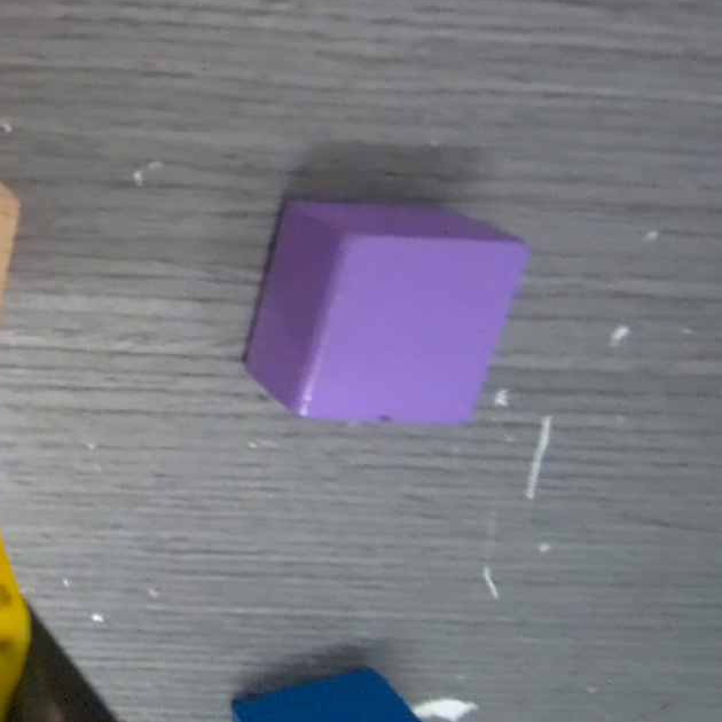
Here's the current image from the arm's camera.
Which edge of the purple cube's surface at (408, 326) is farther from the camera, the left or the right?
the right edge

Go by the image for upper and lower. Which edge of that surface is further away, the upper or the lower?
the lower edge

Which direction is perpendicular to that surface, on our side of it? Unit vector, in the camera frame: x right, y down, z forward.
[0.58, 0.45, -0.68]

